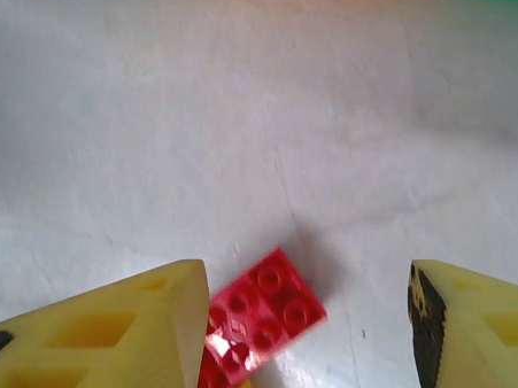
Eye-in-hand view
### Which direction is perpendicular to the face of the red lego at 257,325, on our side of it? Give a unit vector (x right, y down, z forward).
[-0.30, 0.10, -0.95]

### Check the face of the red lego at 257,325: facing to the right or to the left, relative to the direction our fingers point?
to the left

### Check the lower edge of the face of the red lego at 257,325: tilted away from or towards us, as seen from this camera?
away from us

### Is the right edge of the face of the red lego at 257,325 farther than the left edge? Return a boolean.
false

